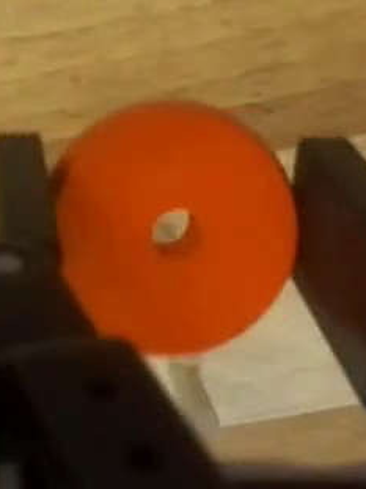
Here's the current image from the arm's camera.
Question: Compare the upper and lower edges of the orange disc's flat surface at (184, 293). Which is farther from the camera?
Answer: lower

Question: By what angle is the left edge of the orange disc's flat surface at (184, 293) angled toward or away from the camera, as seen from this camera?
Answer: 9° toward

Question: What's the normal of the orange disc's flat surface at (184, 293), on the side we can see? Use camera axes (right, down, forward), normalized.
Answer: (0.15, 0.15, -0.98)

